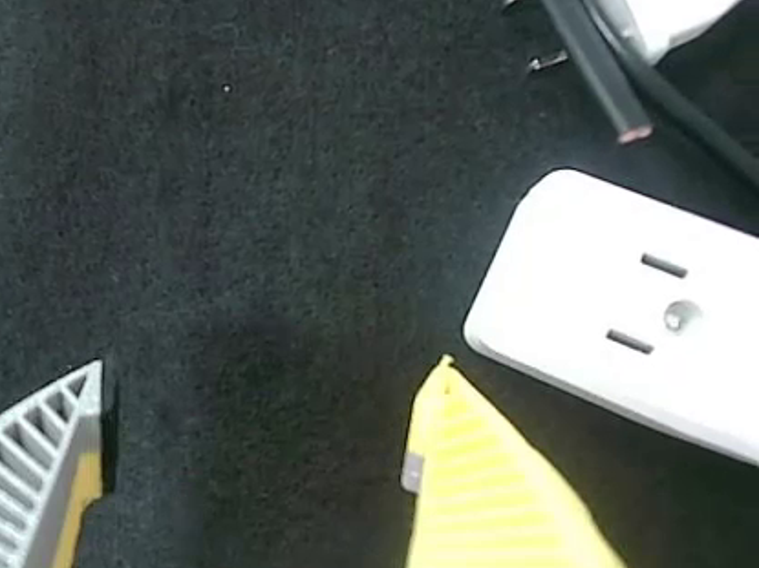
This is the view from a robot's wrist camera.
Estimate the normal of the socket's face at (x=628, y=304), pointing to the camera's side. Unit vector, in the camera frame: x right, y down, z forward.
(-0.01, -0.13, -0.99)
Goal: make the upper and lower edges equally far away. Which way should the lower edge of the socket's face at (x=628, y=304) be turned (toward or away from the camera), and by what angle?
Turn it 7° away from the camera.
